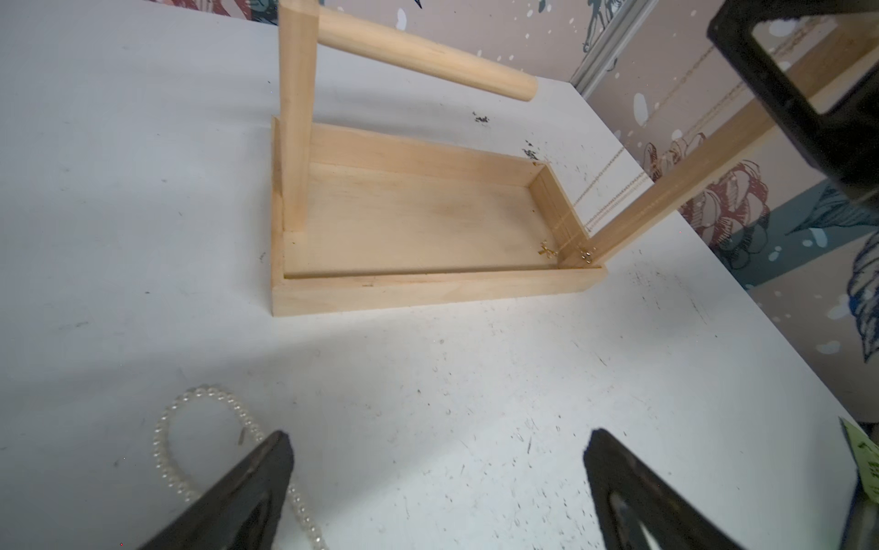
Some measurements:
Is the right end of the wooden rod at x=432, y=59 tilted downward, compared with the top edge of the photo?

Yes

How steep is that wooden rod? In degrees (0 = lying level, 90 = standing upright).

1°

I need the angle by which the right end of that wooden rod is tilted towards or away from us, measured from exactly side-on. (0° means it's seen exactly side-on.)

Away from us by 24°

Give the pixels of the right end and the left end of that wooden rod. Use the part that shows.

x=536, y=91 and x=318, y=23

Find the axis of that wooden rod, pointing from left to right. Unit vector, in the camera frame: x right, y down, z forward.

[0.89, -0.02, 0.45]

